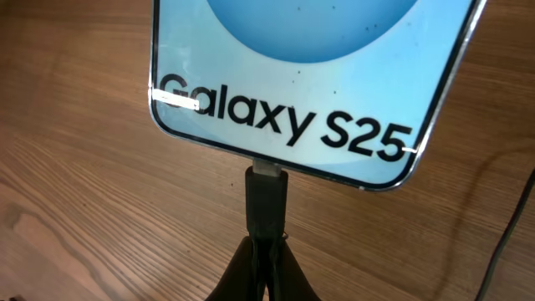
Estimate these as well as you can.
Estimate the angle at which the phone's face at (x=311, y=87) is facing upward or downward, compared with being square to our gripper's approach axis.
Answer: 9° up.
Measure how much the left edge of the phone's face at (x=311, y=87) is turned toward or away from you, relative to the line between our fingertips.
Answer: 14° away.
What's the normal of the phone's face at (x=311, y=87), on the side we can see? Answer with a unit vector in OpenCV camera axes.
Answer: (-0.24, 0.26, -0.93)
